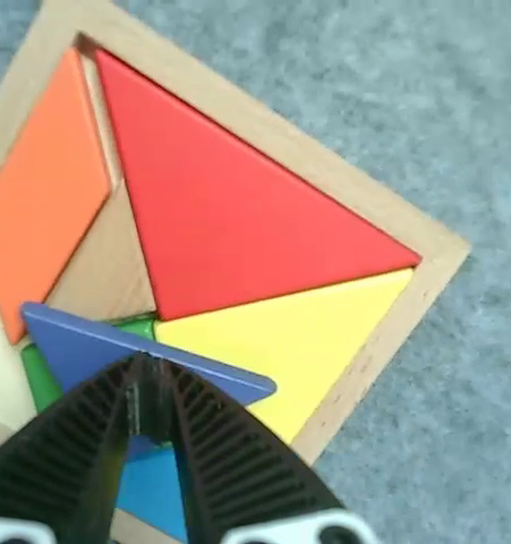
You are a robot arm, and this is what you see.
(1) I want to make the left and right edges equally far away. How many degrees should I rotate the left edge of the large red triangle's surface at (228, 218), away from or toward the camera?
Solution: Turn it away from the camera by 6°.
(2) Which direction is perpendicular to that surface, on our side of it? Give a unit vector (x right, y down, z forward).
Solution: (0.16, 0.16, -0.97)
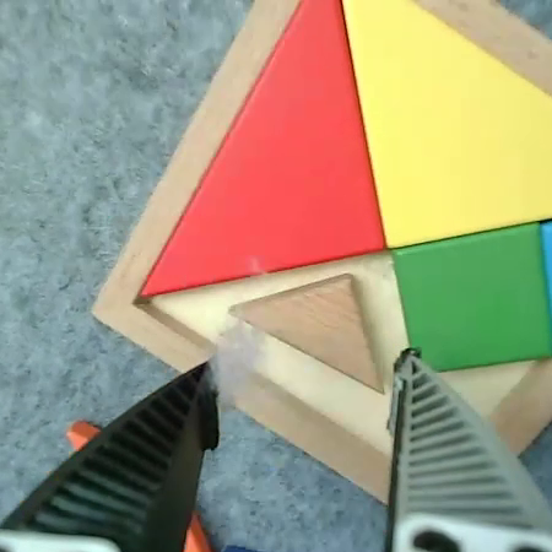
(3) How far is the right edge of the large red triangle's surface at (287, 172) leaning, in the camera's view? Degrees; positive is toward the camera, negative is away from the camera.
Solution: 5
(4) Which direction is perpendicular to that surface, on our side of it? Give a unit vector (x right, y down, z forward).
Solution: (-0.11, 0.22, -0.97)
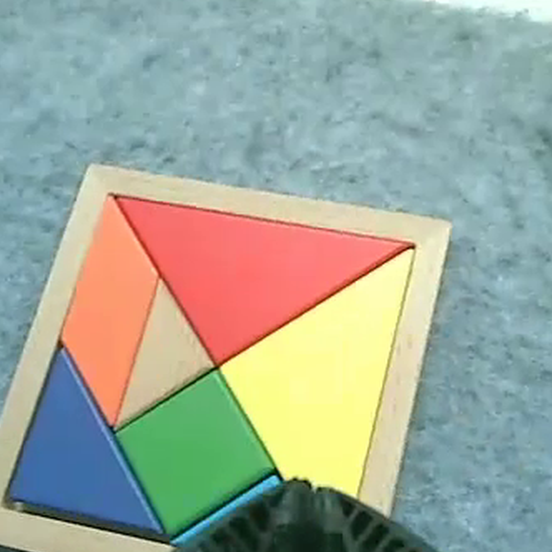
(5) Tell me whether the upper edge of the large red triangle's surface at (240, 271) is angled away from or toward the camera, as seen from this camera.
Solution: Away from the camera.
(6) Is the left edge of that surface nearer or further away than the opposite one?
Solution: Further away.
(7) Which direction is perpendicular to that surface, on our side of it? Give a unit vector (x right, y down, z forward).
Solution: (-0.18, -0.40, -0.90)
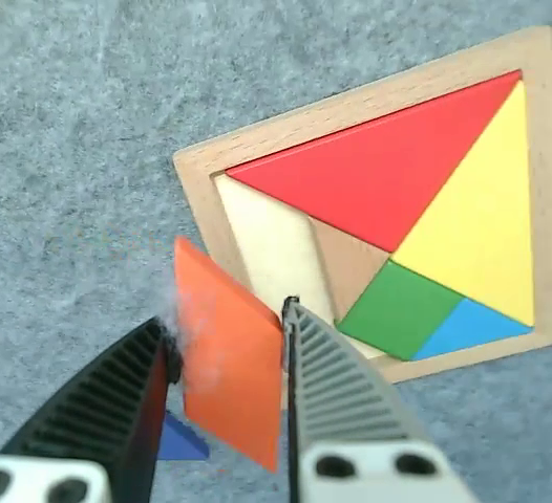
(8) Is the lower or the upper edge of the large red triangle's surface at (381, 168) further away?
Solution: The lower edge.
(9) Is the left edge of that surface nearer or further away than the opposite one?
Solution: Nearer.
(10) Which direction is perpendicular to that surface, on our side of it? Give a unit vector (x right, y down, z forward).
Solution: (0.09, 0.42, -0.90)
